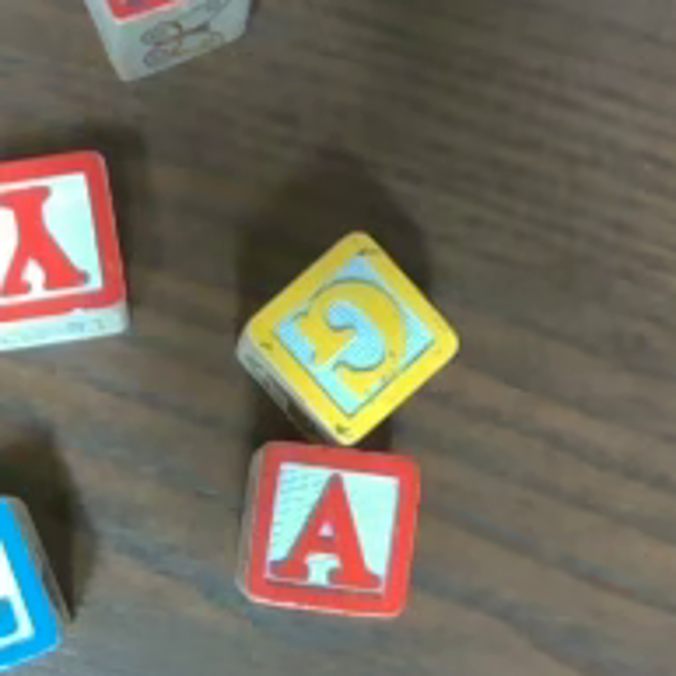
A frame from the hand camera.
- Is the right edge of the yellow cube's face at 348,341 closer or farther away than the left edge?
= farther away
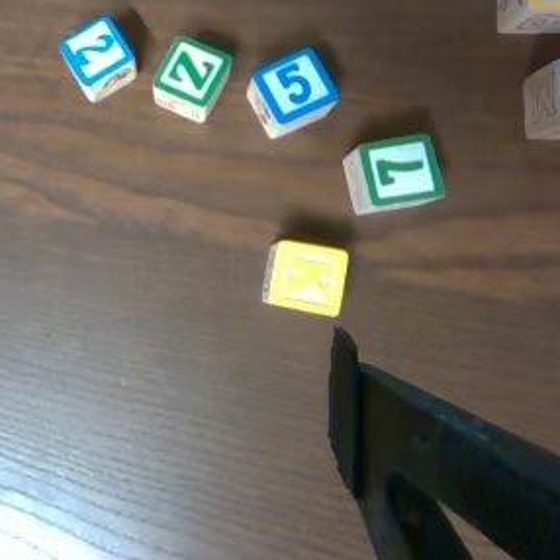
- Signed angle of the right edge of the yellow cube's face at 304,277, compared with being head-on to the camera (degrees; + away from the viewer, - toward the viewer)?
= 8
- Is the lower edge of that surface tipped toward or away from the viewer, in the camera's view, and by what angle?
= 0°
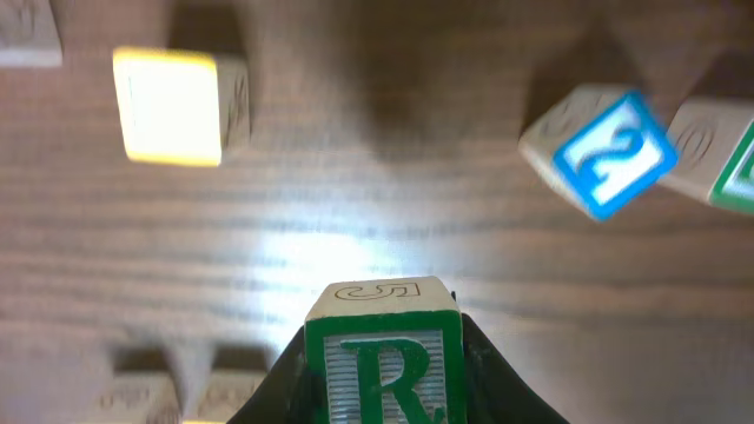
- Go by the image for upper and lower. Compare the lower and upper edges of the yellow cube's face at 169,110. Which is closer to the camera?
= the upper edge
